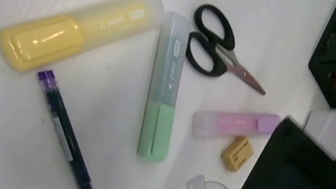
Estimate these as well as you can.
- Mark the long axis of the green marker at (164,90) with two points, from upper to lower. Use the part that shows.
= (179,13) and (151,160)
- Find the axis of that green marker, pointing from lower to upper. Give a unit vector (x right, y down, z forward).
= [0.20, -0.94, 0.28]
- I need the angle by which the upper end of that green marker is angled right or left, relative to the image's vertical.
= right by 11°
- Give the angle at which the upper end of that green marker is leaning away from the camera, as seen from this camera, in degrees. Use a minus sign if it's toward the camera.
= 17
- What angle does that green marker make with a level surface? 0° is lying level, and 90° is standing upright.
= 3°
